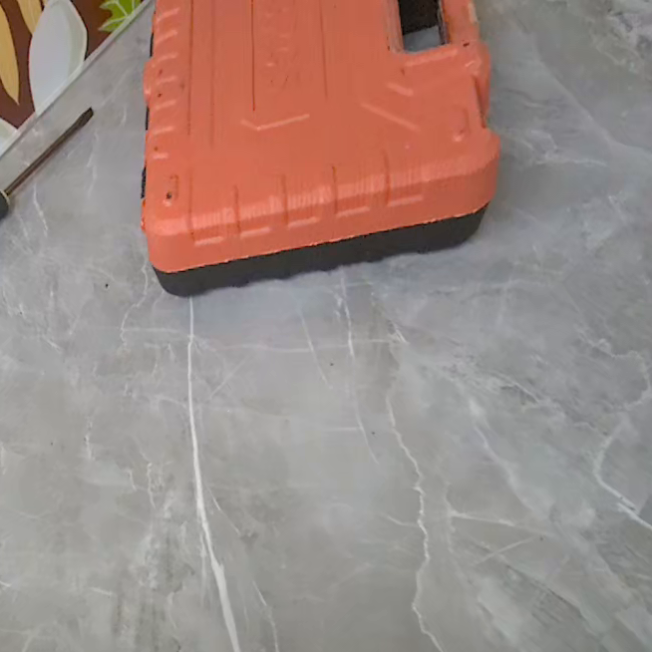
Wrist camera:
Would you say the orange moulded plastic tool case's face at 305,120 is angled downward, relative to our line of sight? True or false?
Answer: False.
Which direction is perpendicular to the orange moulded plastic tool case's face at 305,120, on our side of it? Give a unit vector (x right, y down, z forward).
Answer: (-0.03, -0.63, -0.78)
